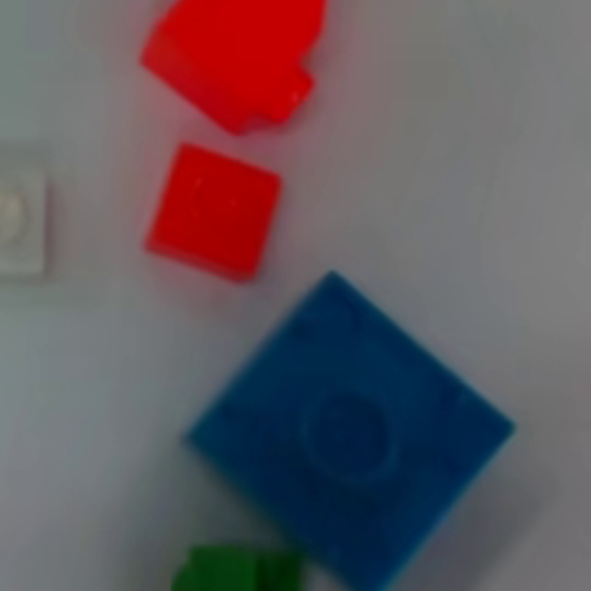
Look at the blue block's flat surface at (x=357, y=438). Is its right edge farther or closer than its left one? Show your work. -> Normal (right, down, forward): (0.25, -0.11, -0.96)
Result: Farther.
